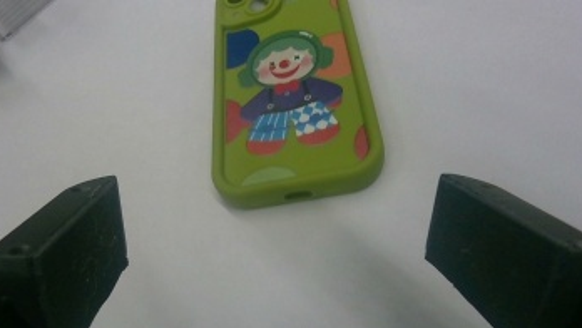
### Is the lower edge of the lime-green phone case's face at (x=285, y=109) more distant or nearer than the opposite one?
Nearer.

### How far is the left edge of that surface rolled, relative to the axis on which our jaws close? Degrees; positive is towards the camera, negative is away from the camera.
-18

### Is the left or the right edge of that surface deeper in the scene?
Left.

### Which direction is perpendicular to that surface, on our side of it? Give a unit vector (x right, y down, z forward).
x=-0.21, y=-0.52, z=-0.83

